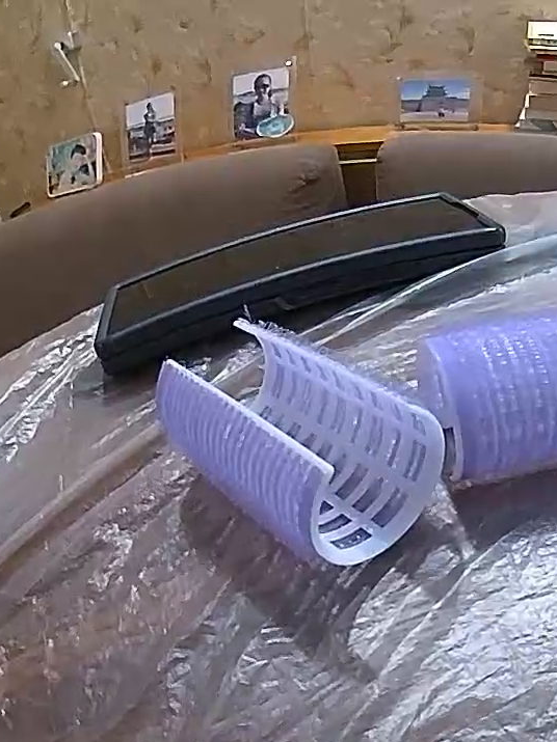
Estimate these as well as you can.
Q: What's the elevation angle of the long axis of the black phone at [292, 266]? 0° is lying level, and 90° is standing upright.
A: 0°
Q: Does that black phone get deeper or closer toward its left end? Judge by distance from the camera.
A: closer
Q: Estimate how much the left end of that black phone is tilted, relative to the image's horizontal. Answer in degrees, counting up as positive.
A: -17
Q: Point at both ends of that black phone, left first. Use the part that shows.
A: [93, 343] and [501, 219]
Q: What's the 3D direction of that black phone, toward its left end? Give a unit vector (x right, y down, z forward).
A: [-0.94, 0.32, -0.08]
